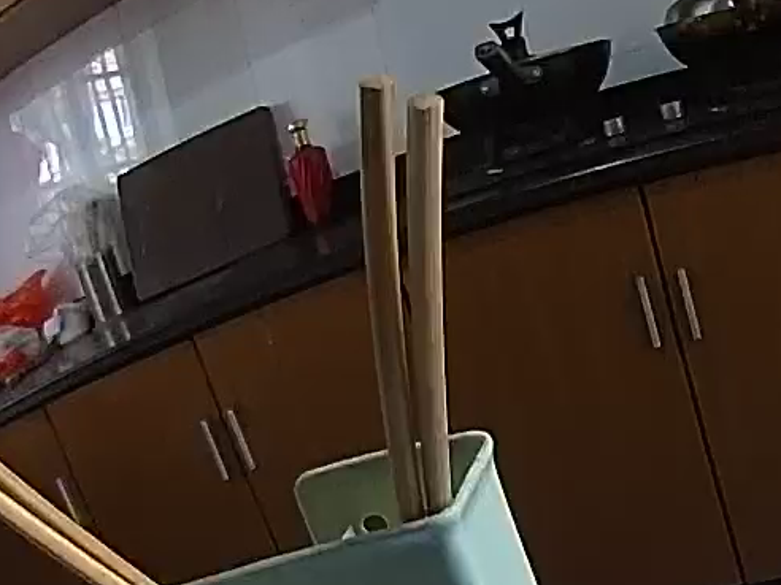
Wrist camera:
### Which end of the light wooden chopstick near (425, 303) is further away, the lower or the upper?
Lower

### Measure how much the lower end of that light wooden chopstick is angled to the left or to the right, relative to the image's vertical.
Right by 2 degrees

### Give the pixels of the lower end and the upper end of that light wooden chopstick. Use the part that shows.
(439, 512) and (426, 95)

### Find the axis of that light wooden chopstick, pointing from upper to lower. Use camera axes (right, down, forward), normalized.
[0.07, 0.82, 0.56]

